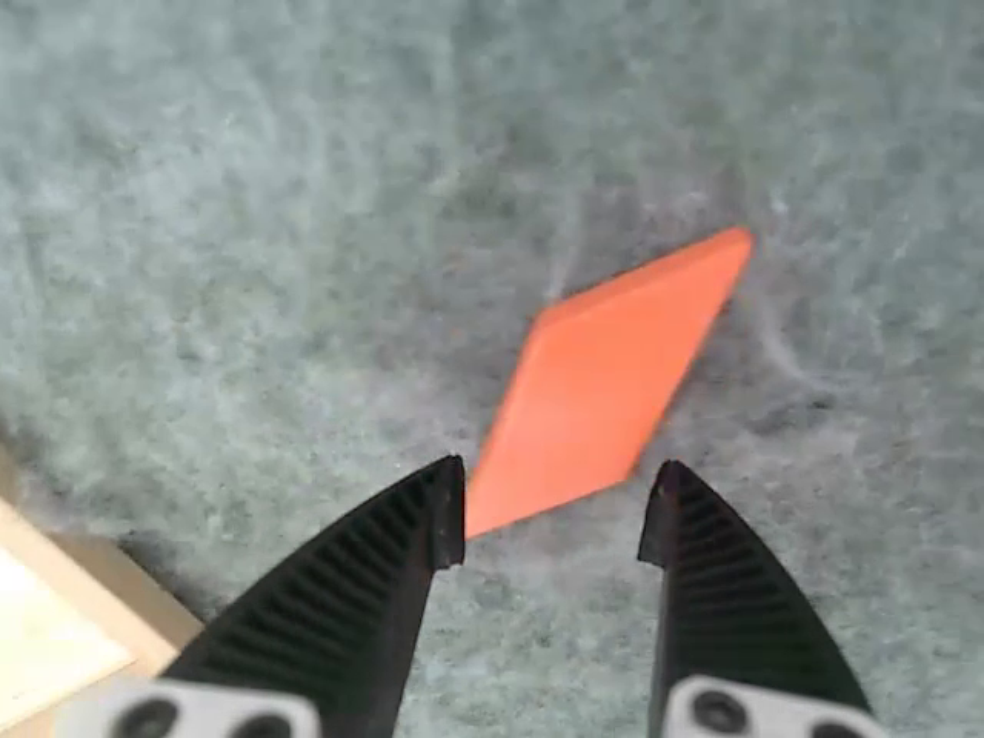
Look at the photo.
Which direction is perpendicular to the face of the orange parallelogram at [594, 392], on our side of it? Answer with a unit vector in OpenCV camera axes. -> (0.01, 0.52, -0.86)
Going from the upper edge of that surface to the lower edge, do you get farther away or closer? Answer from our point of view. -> Farther away.
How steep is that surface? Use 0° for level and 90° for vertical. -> 4 degrees.
